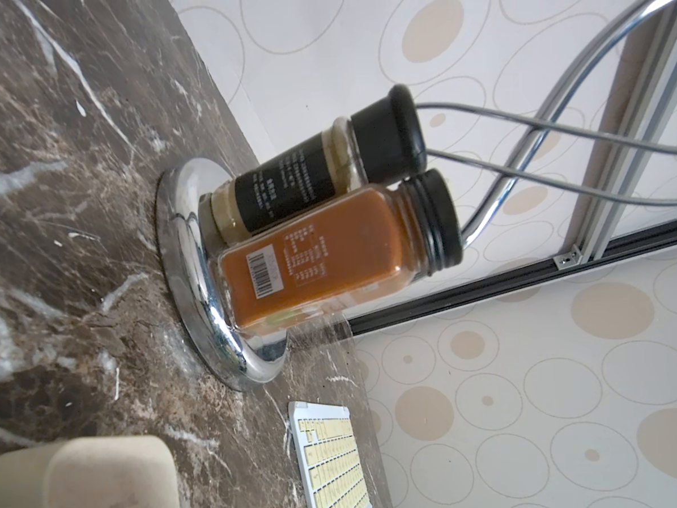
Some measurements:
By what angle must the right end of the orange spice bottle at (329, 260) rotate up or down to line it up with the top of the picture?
turn it down by 22 degrees
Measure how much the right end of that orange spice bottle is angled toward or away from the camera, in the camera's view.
toward by 3 degrees
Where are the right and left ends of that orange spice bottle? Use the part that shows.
(454, 208) and (227, 302)
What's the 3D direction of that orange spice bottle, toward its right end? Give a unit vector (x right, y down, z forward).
x=0.94, y=-0.35, z=-0.03
